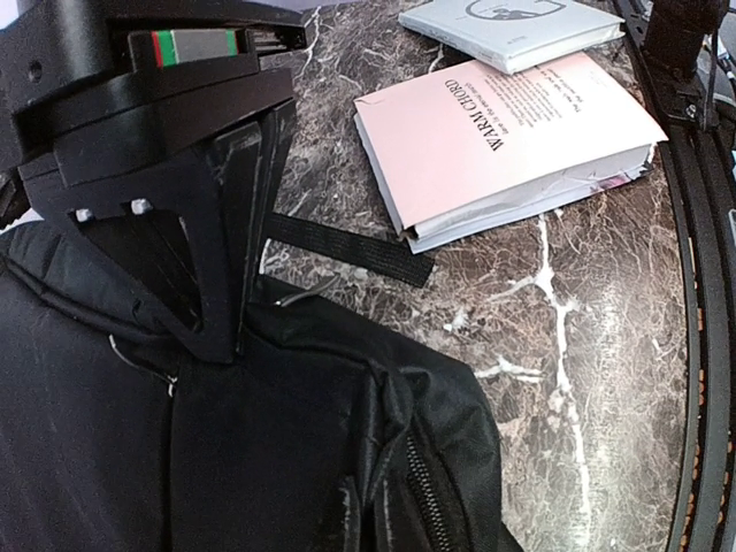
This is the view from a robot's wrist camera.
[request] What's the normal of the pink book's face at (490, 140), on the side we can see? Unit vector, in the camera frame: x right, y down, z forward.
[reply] (-0.29, -0.45, -0.84)
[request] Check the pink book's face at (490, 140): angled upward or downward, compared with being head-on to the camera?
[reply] up
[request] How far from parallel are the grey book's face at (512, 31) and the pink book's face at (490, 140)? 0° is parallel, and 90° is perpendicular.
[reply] 9°
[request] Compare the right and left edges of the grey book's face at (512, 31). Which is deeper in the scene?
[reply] left
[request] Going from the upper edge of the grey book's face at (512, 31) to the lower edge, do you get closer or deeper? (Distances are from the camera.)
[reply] closer
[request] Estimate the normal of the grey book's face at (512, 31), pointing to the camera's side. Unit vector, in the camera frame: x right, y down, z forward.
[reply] (-0.31, -0.57, -0.76)
